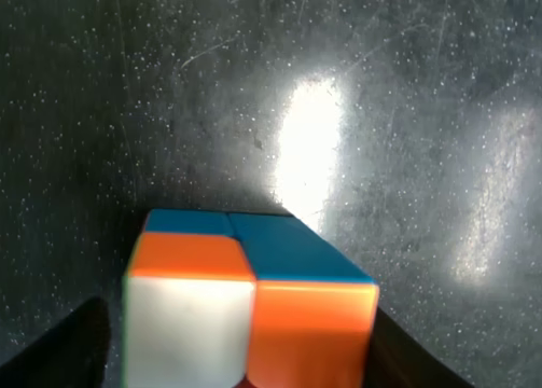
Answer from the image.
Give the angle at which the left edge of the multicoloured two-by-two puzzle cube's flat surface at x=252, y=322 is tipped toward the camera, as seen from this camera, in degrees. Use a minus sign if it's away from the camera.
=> 10
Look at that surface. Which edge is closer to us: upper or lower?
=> Upper.
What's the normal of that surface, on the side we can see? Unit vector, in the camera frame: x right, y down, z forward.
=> x=0.21, y=0.13, z=-0.97
